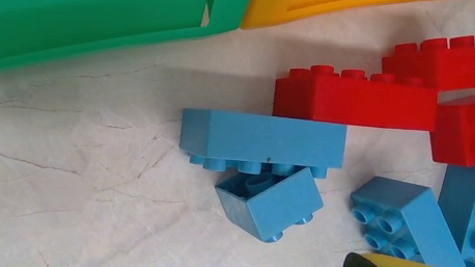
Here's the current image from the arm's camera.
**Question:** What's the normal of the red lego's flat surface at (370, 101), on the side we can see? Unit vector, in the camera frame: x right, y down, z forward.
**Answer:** [0.44, 0.08, -0.89]

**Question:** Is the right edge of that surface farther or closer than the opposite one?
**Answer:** farther

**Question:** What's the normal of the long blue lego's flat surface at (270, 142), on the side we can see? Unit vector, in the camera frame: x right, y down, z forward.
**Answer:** [0.44, 0.08, -0.90]

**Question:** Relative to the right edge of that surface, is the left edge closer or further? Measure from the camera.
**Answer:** closer

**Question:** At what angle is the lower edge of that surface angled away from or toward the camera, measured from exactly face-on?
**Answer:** away by 7°

